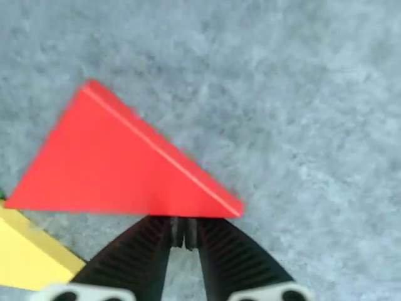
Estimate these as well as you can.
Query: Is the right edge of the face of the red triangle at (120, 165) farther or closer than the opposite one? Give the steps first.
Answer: Normal (right, down, forward): [-0.08, 0.46, -0.88]
Result: Closer
